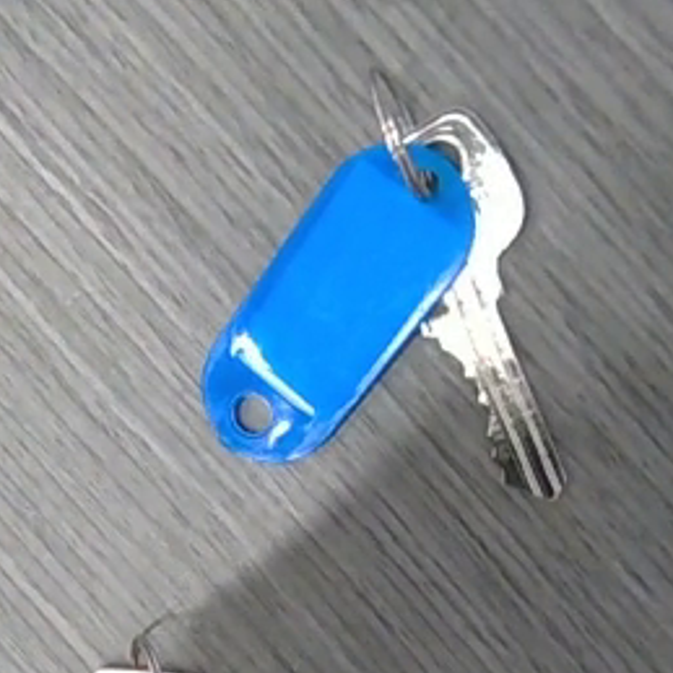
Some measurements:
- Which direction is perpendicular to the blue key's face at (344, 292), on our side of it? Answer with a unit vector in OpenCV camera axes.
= [-0.24, 0.04, -0.97]
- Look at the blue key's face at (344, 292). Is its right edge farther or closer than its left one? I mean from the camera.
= closer
